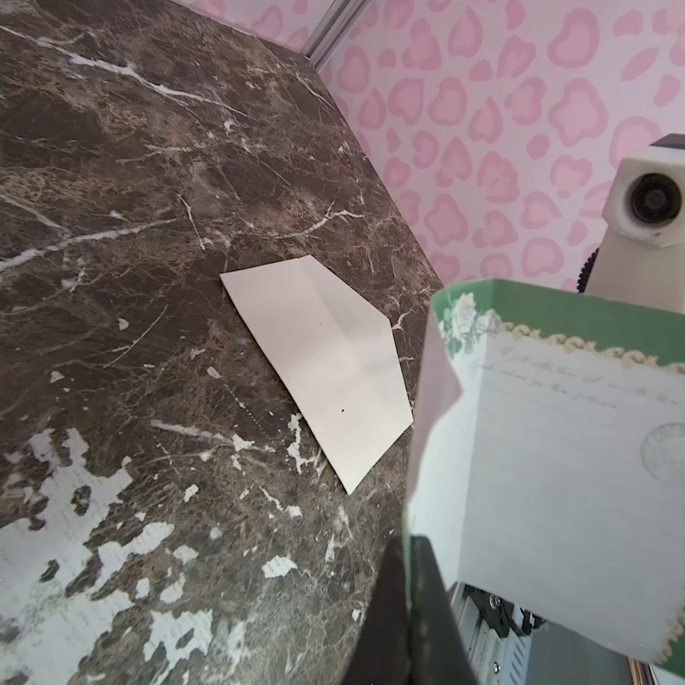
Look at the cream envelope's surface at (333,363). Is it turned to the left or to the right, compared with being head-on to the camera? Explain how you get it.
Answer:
Normal (right, down, forward): [0.64, -0.43, -0.64]
Result: right
